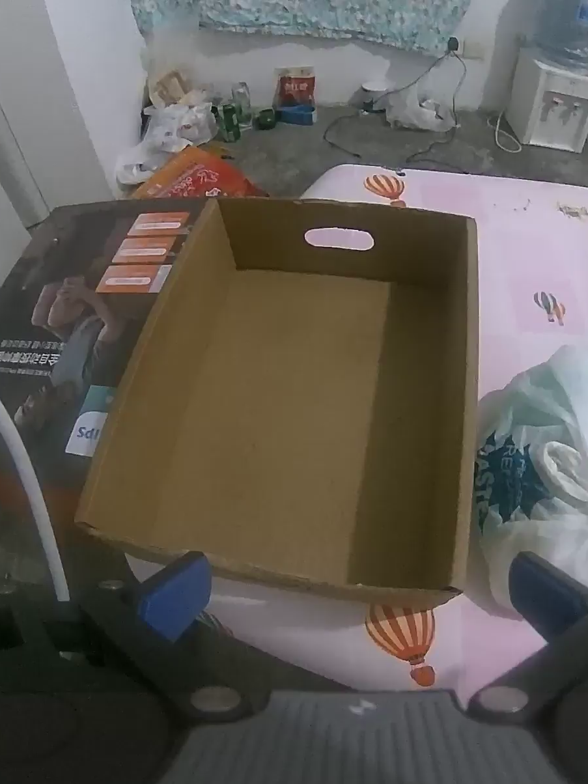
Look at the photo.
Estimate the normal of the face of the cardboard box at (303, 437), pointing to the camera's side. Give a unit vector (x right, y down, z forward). x=-0.13, y=-0.50, z=-0.86
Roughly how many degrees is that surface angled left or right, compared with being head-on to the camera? 7° left.
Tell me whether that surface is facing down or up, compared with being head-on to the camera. Up.
